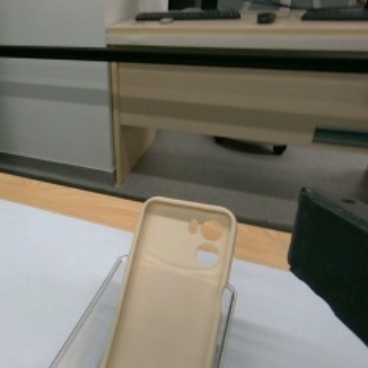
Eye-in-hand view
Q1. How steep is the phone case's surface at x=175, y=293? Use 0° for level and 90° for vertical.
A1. 38 degrees

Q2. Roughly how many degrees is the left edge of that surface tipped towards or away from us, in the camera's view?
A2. 5 degrees away

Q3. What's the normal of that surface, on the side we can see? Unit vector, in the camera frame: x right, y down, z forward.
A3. [-0.07, -0.39, -0.92]

